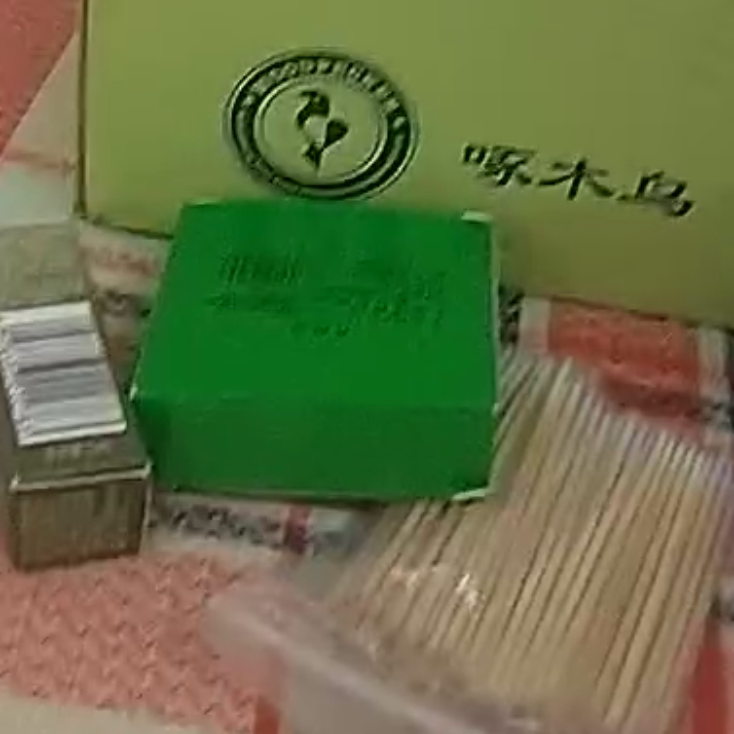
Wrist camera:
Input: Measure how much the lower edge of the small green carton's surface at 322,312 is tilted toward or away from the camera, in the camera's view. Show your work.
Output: Normal (right, down, forward): [0.04, -0.78, -0.62]
Result: 54 deg toward
